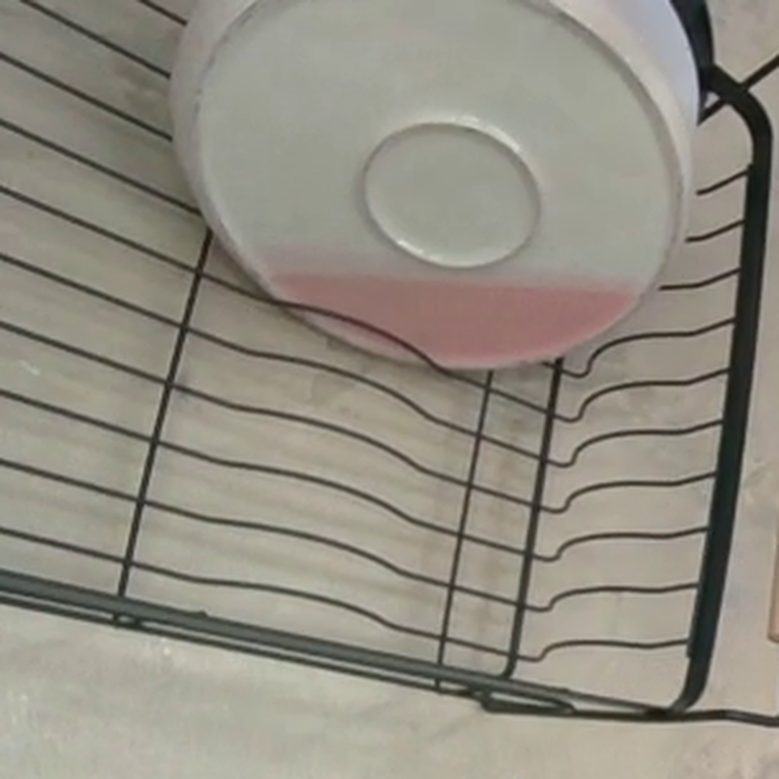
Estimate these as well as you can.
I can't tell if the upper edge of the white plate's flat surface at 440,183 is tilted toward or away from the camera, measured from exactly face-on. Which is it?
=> Toward
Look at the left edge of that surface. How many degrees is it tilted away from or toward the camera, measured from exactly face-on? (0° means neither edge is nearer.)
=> 3 degrees away
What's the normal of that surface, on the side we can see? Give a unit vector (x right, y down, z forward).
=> [-0.06, 0.70, -0.71]
